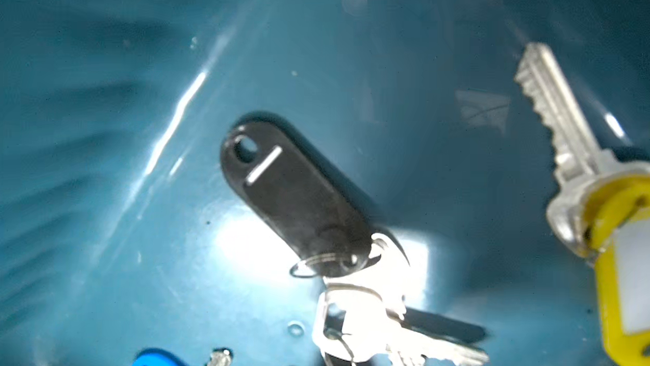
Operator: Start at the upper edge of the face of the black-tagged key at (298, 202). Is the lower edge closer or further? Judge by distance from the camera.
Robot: further
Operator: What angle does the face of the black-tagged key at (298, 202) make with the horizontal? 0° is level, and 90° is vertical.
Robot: 4 degrees
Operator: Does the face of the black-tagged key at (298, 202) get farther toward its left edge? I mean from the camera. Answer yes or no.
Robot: yes
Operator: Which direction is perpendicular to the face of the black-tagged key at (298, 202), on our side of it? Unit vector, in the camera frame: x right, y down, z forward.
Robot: [-0.22, 0.37, -0.90]
